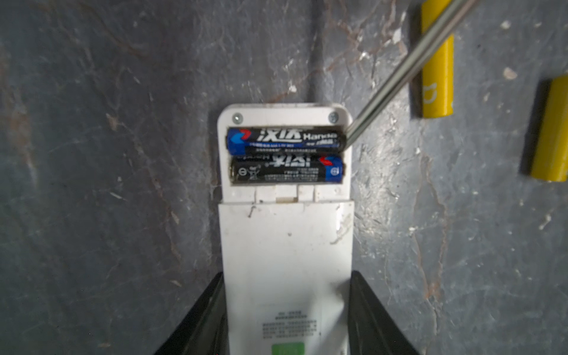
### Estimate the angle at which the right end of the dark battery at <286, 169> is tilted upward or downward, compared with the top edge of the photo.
0 degrees

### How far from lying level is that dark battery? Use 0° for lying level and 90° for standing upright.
1 degree

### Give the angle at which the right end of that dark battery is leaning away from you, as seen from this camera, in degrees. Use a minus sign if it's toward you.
1

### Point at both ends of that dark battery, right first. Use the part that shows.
<343, 169> and <229, 169>

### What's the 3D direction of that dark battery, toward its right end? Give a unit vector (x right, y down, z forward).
x=1.00, y=-0.01, z=0.01

